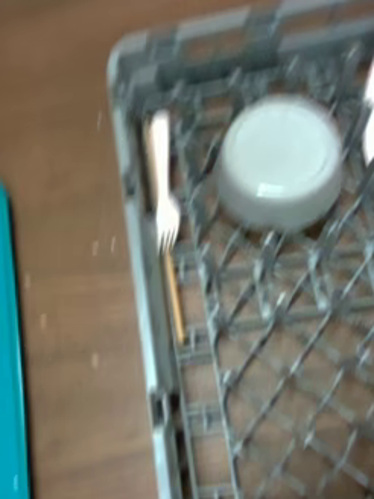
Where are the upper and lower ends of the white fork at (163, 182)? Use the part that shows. (157, 110) and (169, 251)
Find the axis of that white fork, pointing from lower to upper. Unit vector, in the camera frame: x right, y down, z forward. [-0.10, -0.92, 0.38]
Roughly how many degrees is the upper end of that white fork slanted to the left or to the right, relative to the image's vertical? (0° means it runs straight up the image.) 5 degrees left
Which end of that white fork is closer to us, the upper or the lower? lower
